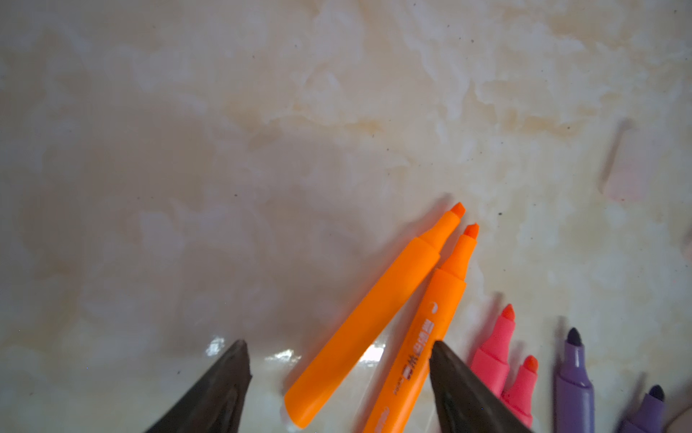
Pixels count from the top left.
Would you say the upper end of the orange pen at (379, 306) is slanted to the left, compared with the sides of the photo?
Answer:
No
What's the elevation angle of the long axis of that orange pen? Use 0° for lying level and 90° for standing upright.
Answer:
1 degree
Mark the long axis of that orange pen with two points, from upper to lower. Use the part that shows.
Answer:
(462, 204) and (284, 423)
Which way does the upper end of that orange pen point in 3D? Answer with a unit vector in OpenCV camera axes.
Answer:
x=0.67, y=-0.73, z=0.11
